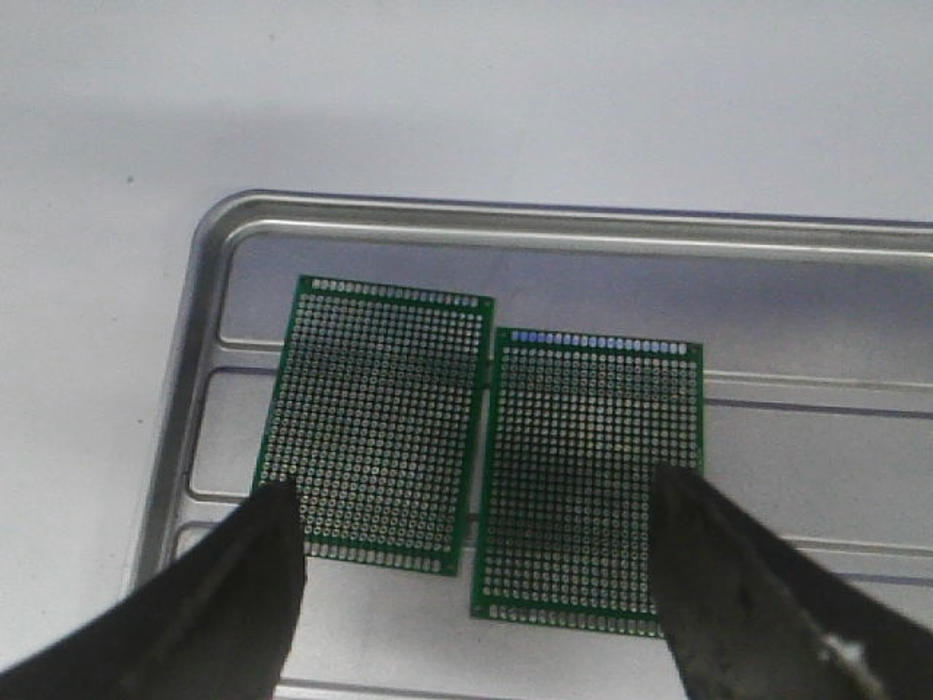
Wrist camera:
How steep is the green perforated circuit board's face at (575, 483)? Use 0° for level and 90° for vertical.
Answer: 1°
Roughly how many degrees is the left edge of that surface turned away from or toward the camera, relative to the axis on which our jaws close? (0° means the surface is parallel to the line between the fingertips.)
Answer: 0°
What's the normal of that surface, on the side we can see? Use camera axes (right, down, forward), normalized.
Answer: [-0.02, -0.29, -0.96]
